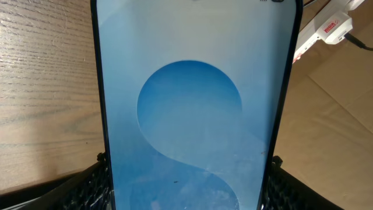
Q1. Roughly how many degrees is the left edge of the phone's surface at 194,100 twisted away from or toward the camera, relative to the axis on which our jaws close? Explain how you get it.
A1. Normal (right, down, forward): x=-0.04, y=0.30, z=-0.95
Line between the fingertips: x=1.00, y=0.01, z=-0.01
Result: 2 degrees away from the camera

